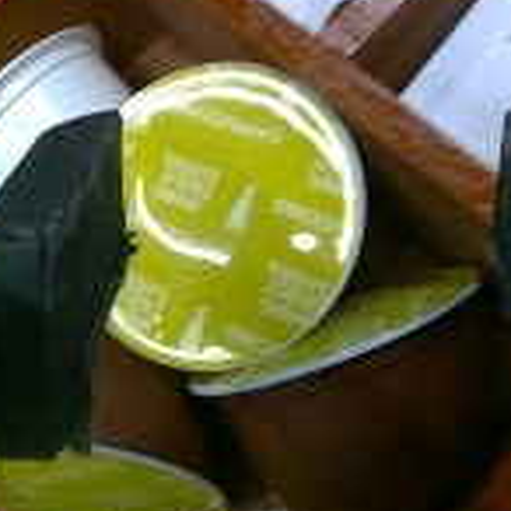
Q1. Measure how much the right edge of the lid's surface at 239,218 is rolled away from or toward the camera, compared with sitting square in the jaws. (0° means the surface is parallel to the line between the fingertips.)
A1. 19 degrees toward.

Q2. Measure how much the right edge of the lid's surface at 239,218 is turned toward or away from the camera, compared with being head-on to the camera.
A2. 19 degrees toward.

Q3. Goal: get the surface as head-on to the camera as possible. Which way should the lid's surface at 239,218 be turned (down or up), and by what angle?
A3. Turn it 14 degrees down.

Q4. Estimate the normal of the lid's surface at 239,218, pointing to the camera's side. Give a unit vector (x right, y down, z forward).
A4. [-0.30, -0.18, -0.94]

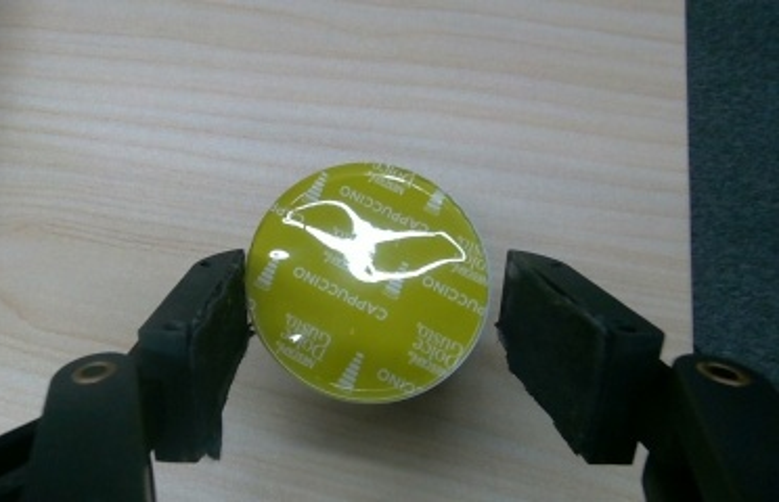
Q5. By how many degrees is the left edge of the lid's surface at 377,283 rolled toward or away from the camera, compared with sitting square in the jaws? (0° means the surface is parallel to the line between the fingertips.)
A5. 4 degrees away.

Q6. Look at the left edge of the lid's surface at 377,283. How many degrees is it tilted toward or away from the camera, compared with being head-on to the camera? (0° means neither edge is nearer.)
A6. 2 degrees toward.

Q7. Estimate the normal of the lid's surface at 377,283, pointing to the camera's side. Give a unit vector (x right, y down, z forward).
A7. [0.06, -0.20, -0.98]

